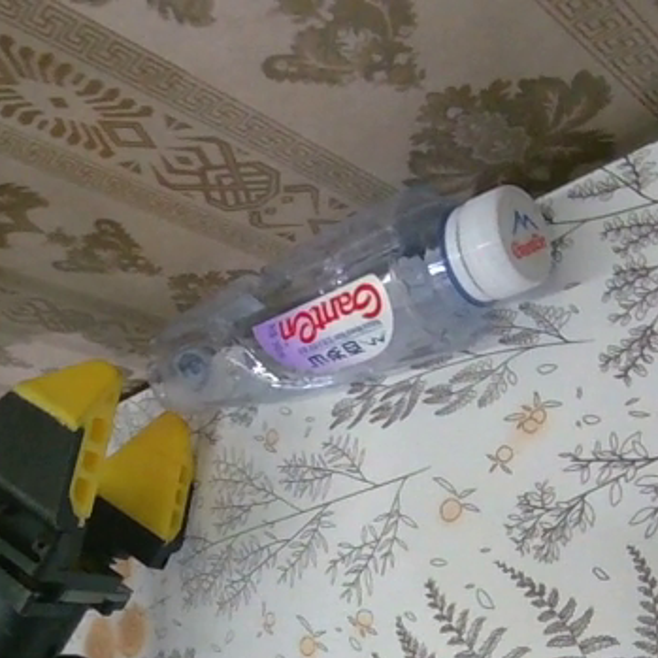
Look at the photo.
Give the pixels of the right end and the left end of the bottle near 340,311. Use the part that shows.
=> 549,231 and 152,385
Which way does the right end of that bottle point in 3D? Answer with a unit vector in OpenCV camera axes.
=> [0.69, -0.25, -0.68]
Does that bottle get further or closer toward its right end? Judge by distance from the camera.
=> Closer
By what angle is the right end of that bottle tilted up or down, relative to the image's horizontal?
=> Up by 21 degrees
